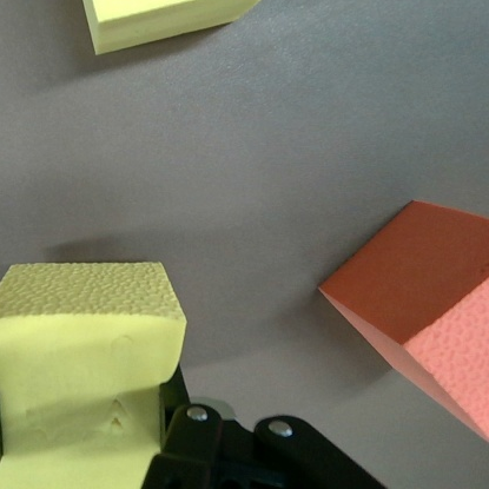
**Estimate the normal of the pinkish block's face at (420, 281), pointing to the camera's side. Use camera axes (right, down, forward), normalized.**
(-0.61, -0.68, -0.40)

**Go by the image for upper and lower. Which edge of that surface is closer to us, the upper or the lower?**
Lower

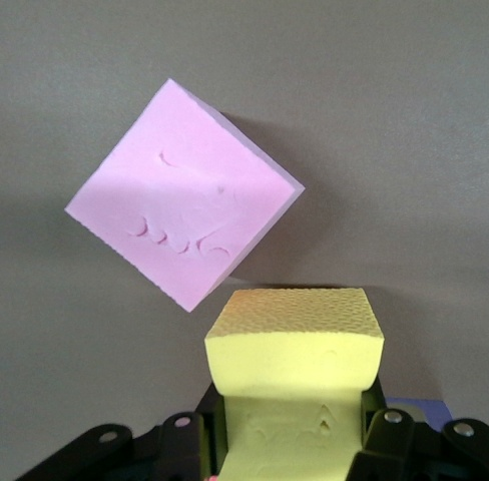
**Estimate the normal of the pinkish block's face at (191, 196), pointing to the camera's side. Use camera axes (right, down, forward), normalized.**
(-0.19, 0.14, -0.97)

